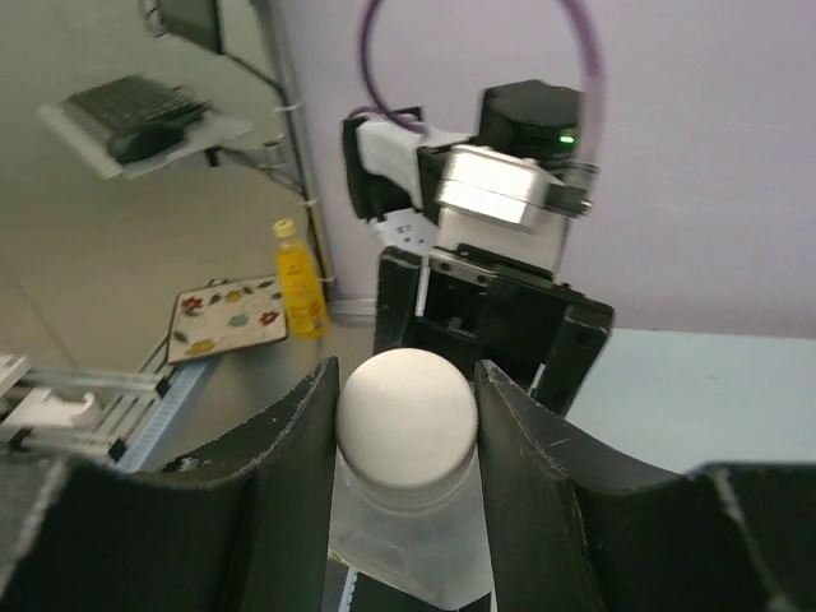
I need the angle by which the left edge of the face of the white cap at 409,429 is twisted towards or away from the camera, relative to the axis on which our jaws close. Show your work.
Normal (right, down, forward): (0.07, -0.56, -0.82)
Line between the fingertips: (1.00, -0.01, -0.02)
Result: towards the camera by 5°
